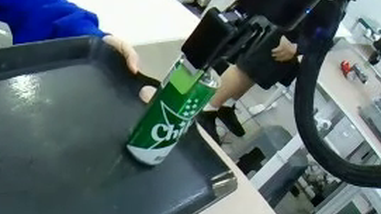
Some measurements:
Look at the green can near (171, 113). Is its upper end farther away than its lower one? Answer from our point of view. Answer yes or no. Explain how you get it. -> Ends: upper (203, 66); lower (138, 160)
Axis, lower to upper (right, down, forward): [0.48, -0.65, -0.59]
Result: No
